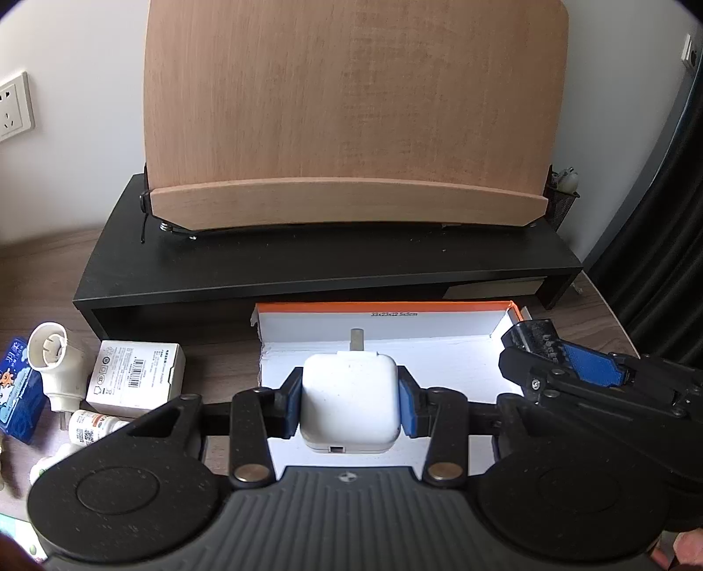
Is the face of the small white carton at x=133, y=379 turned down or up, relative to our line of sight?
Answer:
up
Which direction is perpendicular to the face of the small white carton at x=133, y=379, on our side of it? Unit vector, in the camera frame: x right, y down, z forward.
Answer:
x=0.15, y=-0.68, z=-0.72
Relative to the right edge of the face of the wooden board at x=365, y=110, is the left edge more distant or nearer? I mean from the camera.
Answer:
nearer
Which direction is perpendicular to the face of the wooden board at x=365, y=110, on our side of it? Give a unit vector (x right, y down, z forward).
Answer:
x=0.25, y=0.52, z=-0.82
